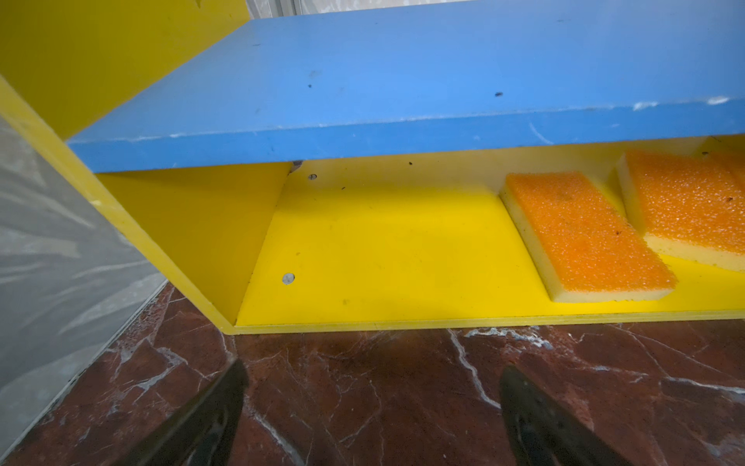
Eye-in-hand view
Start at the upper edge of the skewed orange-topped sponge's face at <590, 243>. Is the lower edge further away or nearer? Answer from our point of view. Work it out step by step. Normal (right, down, forward): [-0.08, -0.66, -0.74]
Result: nearer
